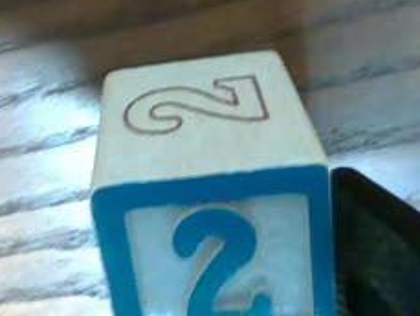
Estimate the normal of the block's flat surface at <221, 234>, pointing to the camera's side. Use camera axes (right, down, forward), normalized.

(0.05, 0.49, -0.87)

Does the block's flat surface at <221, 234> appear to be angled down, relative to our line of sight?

Yes.

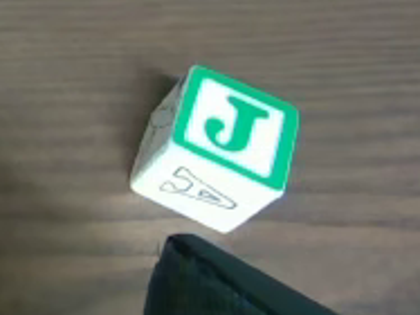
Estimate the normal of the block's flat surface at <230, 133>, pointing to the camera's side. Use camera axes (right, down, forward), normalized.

(0.42, -0.42, -0.80)

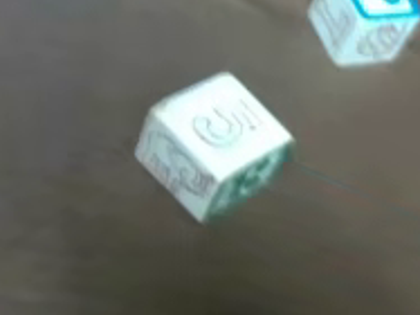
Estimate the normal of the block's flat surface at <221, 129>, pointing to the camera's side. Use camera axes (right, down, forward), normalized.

(0.23, -0.50, -0.84)

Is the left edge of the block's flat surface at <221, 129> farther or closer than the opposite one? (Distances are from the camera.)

Closer.

